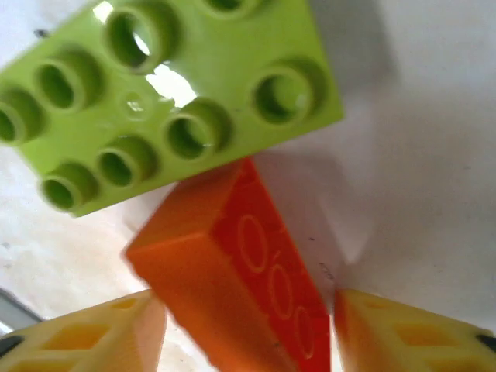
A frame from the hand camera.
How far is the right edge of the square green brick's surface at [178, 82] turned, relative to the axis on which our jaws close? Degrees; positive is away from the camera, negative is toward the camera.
-11
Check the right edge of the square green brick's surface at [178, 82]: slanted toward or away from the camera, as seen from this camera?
Toward
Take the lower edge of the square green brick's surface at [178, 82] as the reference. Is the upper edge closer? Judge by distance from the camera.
Yes
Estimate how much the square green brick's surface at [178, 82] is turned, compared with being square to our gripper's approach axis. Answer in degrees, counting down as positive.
6
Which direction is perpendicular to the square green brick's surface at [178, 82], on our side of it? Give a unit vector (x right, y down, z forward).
x=-0.19, y=0.52, z=-0.84
